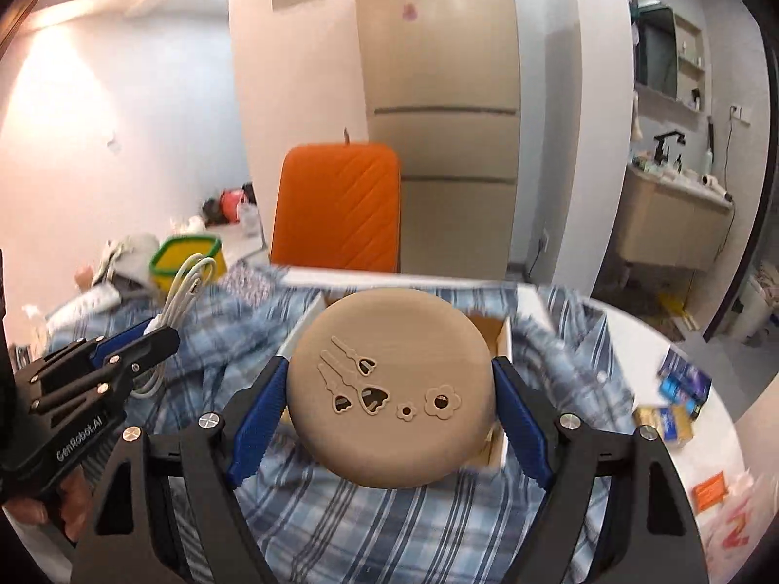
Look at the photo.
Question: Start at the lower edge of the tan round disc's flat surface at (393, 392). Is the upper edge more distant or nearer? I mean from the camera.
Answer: More distant

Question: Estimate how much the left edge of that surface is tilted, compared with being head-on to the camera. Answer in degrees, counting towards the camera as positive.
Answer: -1

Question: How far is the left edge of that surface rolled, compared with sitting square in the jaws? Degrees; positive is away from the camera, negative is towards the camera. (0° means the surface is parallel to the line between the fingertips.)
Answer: 2

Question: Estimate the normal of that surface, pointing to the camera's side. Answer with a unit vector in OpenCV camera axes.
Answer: [-0.03, -0.52, -0.85]

